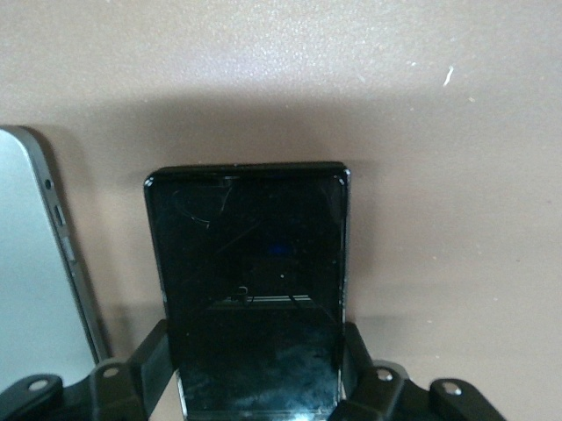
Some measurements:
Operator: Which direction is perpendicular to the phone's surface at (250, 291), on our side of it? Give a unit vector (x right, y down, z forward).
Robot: x=0.00, y=0.31, z=-0.95
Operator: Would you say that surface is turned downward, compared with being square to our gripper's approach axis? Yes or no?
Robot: Yes
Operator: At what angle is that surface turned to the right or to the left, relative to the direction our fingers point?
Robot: 0 degrees
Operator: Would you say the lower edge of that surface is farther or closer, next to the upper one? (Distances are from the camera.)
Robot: Farther
